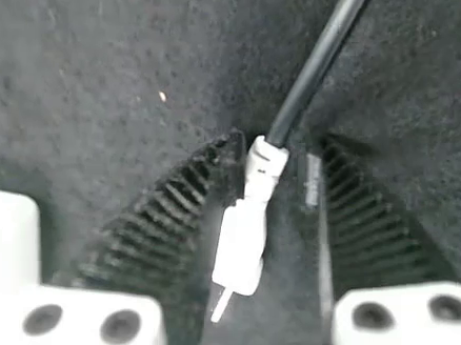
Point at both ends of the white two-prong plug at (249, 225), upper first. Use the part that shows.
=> (267, 138) and (228, 324)
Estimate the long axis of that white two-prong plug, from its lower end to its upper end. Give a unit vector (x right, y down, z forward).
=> x=0.13, y=-0.77, z=-0.62
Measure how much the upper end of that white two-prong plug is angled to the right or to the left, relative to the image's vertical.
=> To the right by 12 degrees
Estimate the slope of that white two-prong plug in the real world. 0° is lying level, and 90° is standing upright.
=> 1 degree
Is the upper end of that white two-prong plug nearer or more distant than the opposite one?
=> Nearer
